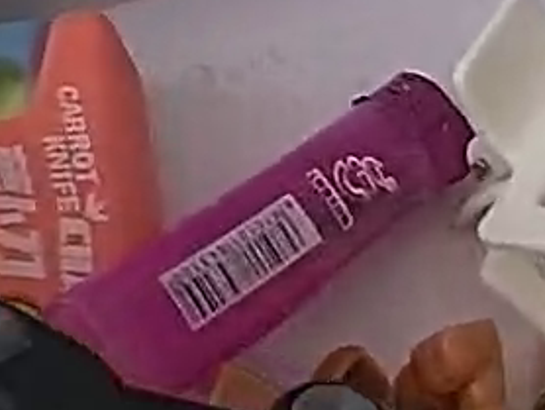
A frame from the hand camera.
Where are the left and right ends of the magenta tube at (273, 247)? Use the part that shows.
(81, 382) and (453, 98)
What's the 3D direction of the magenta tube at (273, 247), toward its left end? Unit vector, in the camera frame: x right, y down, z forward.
x=-0.60, y=0.41, z=-0.68
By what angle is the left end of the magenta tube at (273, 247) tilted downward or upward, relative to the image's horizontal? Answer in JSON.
{"direction": "down", "degrees": 37}
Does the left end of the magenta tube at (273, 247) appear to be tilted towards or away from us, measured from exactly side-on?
towards
